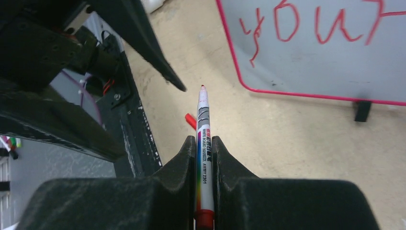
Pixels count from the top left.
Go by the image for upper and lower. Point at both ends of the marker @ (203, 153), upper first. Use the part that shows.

(202, 85) and (204, 229)

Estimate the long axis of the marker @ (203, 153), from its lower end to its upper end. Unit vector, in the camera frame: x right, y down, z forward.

x=0.00, y=-0.53, z=0.85

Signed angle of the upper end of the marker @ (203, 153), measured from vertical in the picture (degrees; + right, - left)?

-1

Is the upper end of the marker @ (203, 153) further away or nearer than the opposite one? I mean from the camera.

Further away

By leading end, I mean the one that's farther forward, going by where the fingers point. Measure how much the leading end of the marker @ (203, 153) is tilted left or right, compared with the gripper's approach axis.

Left by 1°

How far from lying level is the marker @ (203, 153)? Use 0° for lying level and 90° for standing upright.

38°

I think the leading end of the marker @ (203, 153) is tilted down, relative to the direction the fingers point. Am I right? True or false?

True

